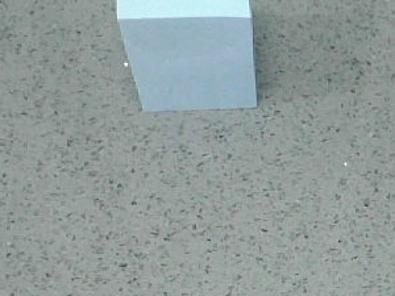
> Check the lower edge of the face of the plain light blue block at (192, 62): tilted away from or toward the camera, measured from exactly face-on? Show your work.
Normal (right, down, forward): (0.04, 0.77, -0.64)
Result: Away
